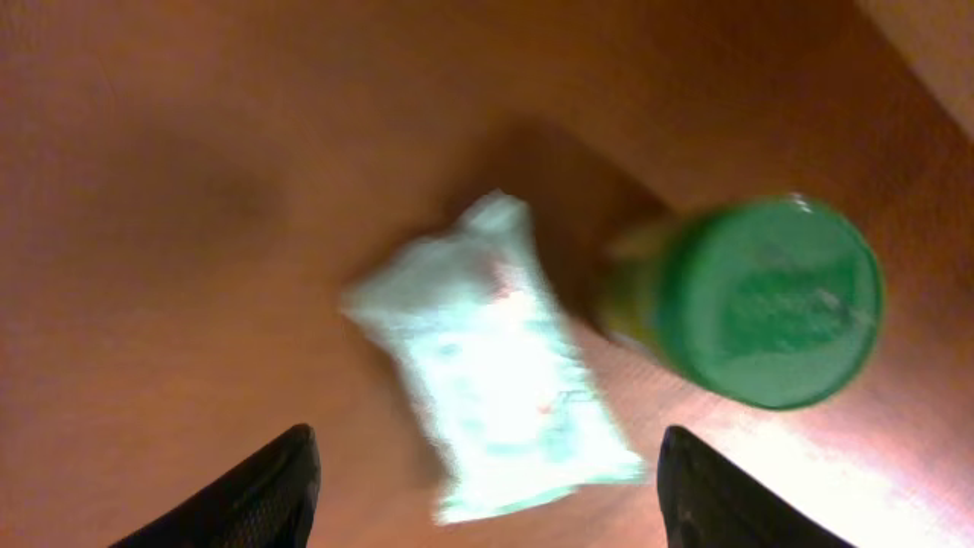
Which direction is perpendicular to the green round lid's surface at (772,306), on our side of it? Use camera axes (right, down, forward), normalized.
[0.12, 0.05, -0.99]
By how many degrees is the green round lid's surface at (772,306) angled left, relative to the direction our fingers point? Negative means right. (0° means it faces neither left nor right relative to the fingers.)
-7
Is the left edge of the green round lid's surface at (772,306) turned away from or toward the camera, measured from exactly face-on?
Toward
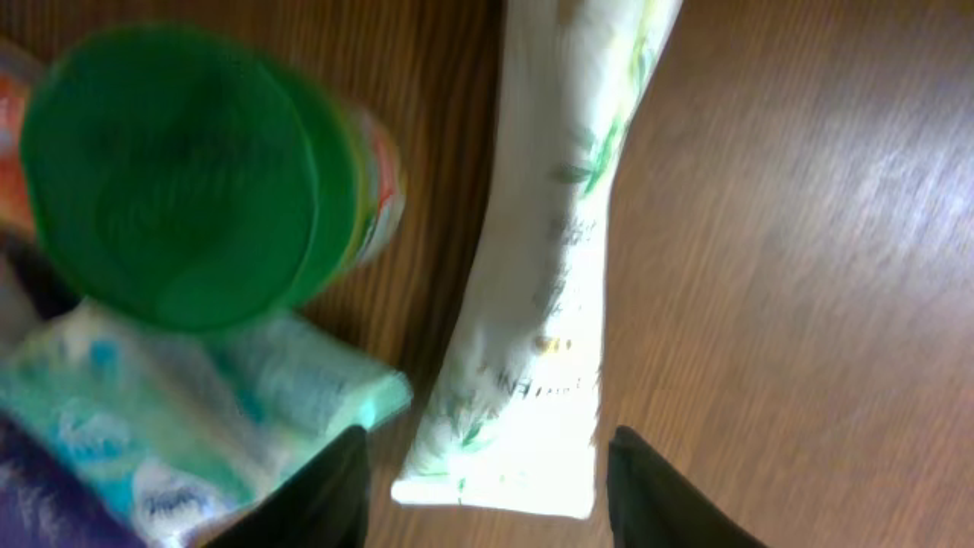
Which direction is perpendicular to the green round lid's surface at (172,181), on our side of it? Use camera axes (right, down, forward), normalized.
[-0.04, 0.20, -0.98]
